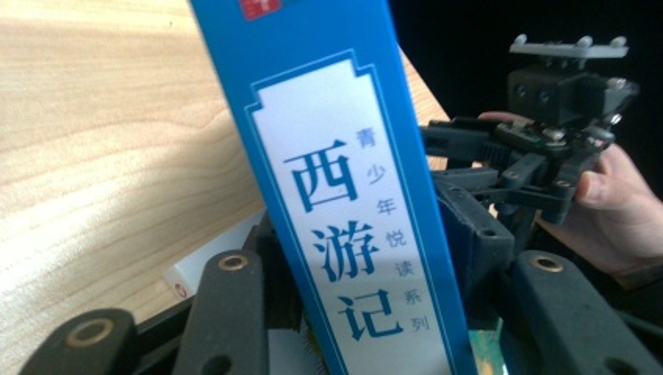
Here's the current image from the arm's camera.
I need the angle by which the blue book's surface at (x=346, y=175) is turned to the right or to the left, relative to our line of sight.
0°
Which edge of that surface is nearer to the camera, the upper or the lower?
Upper
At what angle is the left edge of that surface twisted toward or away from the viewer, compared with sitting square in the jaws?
2° away
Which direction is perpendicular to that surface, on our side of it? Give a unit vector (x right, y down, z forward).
[-0.04, 0.30, -0.95]
